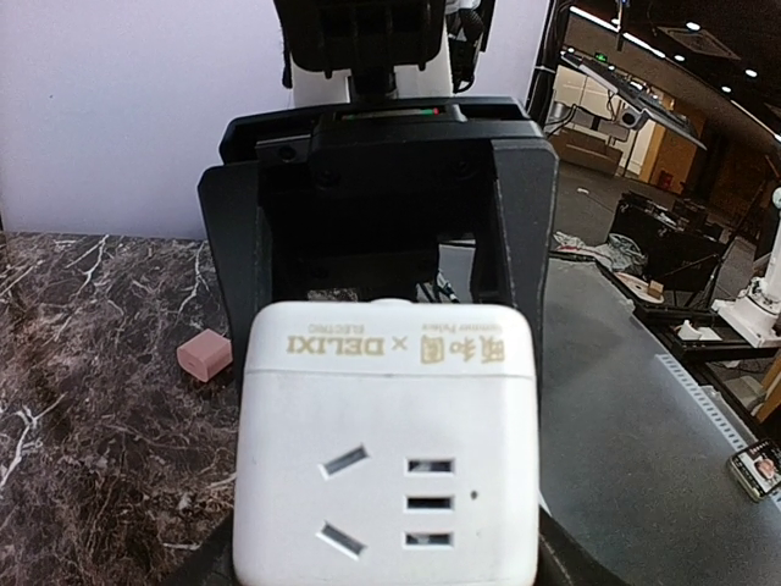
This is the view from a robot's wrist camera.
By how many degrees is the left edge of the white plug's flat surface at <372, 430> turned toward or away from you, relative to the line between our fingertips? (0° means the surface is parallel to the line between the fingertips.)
1 deg away.
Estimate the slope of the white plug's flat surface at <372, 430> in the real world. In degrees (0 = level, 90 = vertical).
38 deg.
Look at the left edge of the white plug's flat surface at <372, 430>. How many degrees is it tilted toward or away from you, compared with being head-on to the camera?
3 deg away.
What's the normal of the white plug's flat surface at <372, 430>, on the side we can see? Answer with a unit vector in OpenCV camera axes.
[-0.01, -0.40, -0.92]
